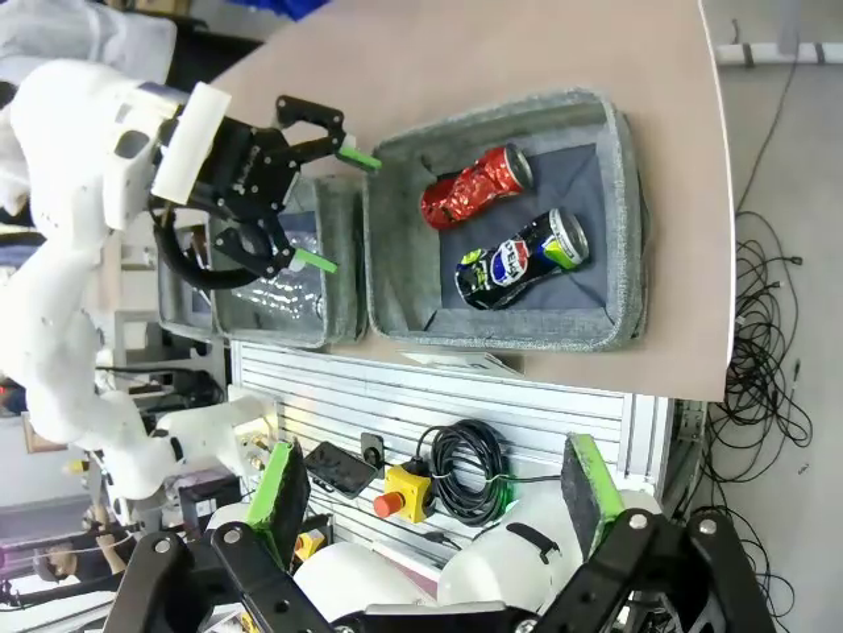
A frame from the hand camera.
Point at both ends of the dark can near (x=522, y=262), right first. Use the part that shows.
(x=582, y=229) and (x=462, y=296)
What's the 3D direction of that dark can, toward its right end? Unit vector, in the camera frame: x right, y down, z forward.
x=0.65, y=-0.37, z=-0.66
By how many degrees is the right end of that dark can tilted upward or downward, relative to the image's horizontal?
Up by 29 deg
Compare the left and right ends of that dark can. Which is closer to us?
Right
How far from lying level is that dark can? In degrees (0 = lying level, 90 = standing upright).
5 deg
